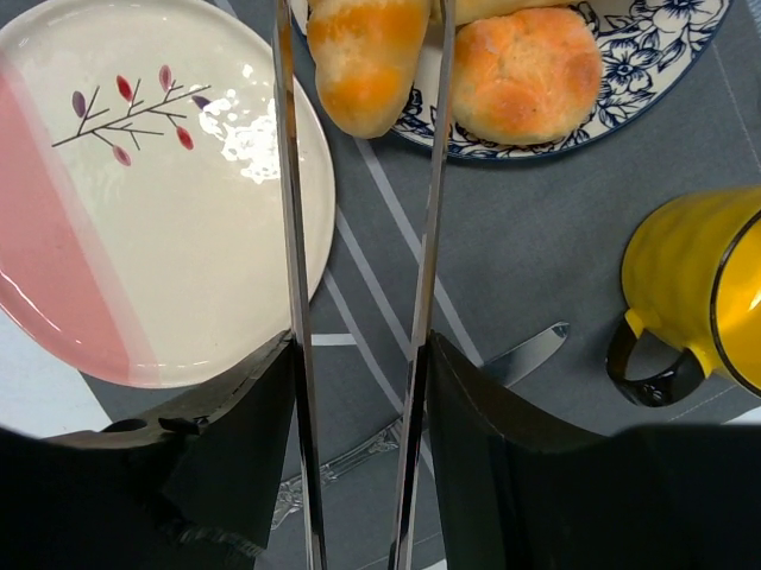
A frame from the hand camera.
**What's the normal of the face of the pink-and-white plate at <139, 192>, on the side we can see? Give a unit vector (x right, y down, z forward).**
x=-0.03, y=0.17, z=-0.99

